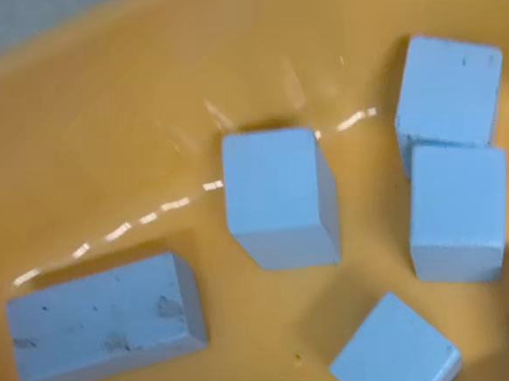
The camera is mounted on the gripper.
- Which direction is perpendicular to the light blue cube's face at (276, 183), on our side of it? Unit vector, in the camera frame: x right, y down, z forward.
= (-0.31, -0.40, -0.86)
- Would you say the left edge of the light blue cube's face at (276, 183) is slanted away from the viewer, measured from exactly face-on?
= yes
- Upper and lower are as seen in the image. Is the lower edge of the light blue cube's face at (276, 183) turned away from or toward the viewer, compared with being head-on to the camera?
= toward the viewer
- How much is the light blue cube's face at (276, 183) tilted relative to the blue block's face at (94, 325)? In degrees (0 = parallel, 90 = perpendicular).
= 1°
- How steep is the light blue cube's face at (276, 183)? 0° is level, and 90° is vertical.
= 1°
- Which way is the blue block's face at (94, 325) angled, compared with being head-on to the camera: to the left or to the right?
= to the left
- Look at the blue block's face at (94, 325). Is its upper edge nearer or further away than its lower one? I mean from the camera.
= further away
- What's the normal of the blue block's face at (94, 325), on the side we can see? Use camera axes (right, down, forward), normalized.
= (-0.33, -0.40, -0.86)
